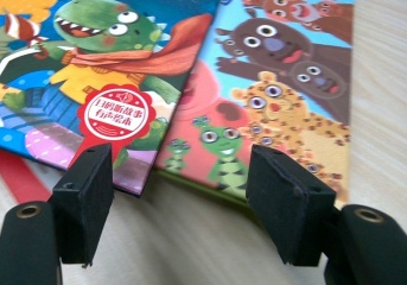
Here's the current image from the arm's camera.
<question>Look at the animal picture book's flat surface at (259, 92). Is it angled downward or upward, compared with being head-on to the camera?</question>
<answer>Upward.</answer>
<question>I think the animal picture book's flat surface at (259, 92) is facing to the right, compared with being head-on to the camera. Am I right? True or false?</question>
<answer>True.</answer>
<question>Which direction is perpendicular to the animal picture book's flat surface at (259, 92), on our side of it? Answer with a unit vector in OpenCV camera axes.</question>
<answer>x=0.15, y=-0.50, z=-0.85</answer>
